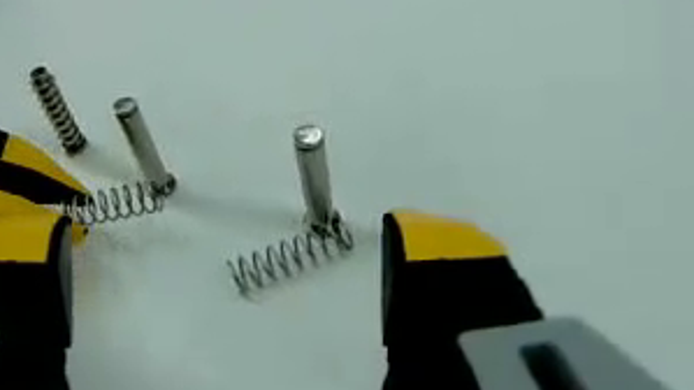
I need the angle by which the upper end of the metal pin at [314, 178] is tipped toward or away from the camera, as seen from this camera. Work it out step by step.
Ends: upper [306, 125]; lower [322, 231]
Axis, lower to upper (right, down, forward): [-0.05, -0.61, -0.79]
Result: toward by 51°
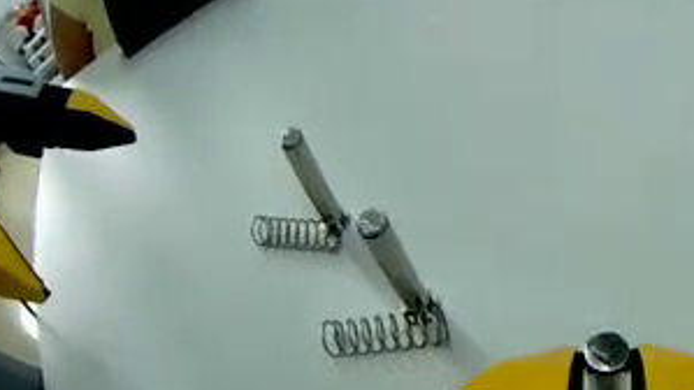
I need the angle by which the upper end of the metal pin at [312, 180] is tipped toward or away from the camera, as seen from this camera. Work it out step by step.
Ends: upper [286, 130]; lower [341, 229]
Axis, lower to upper (right, down, forward): [-0.37, -0.67, -0.64]
Result: toward by 37°
